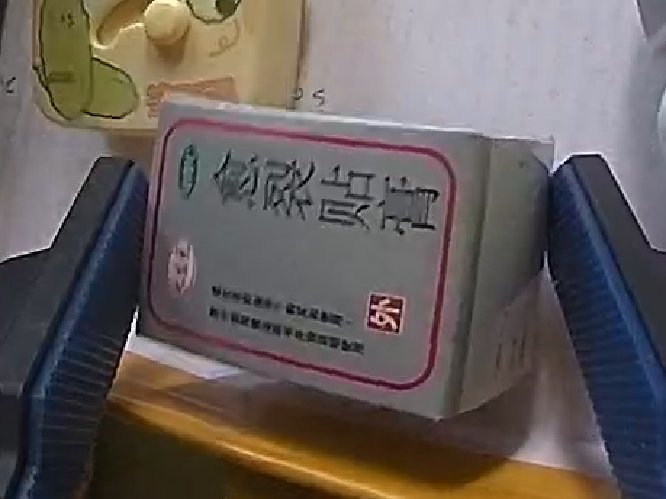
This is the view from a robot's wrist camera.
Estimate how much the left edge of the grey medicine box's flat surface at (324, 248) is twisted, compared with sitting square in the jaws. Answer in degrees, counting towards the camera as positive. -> -24
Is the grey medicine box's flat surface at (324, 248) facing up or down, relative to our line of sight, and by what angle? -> down by 7°
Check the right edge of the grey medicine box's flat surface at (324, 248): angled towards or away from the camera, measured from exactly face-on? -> towards
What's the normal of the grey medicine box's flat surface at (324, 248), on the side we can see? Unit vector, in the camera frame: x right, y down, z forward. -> [-0.42, 0.12, -0.90]
